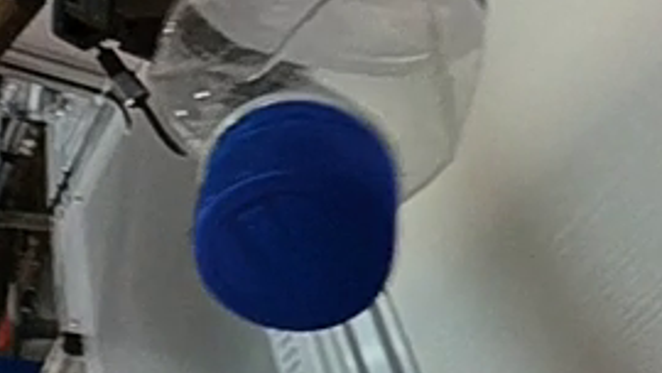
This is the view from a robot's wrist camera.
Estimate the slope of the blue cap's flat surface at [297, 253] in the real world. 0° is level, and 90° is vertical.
62 degrees
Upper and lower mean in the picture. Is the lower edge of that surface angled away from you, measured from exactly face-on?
yes
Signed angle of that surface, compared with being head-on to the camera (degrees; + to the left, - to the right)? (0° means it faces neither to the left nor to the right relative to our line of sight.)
4
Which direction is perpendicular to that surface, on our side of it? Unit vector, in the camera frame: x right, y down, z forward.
[-0.02, 0.36, -0.93]
